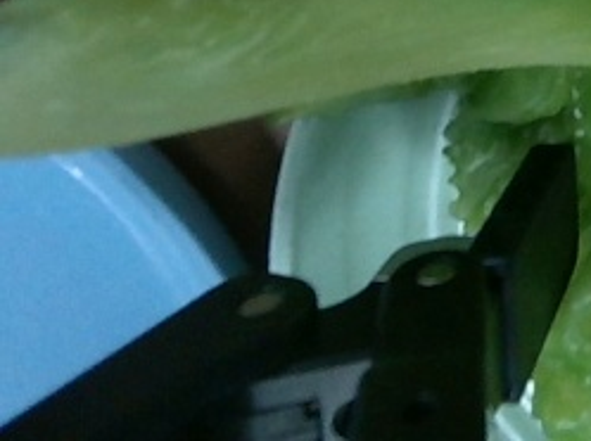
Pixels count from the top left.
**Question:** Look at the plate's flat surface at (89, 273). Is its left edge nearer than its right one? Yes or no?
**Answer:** no

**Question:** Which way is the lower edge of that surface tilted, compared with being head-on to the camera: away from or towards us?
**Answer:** away

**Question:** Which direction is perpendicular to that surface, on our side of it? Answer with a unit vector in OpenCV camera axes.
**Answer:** x=-0.42, y=0.59, z=-0.68

